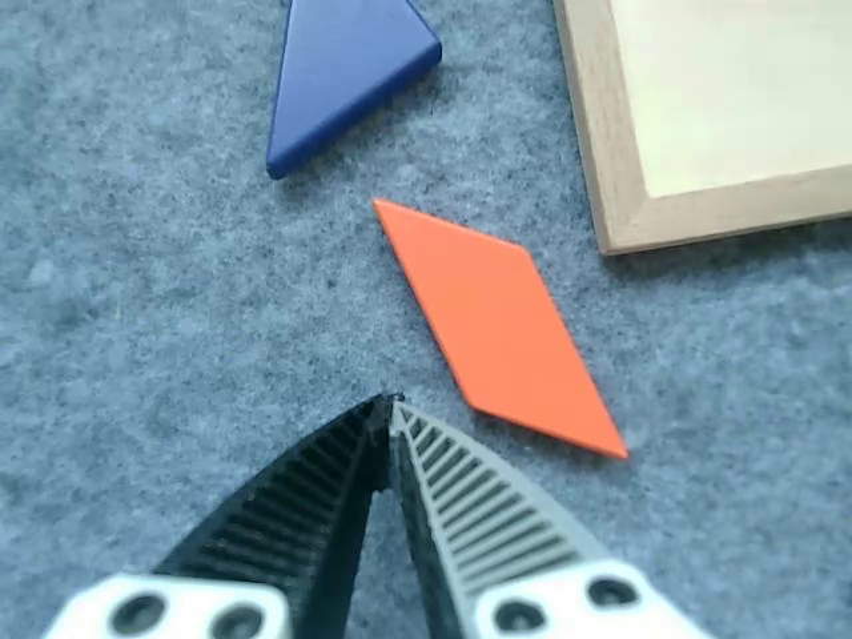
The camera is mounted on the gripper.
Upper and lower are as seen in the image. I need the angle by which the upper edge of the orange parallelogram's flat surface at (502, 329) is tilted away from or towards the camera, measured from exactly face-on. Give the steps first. Normal (right, down, forward): (-0.03, -0.05, -1.00)
Result: 2 degrees away from the camera
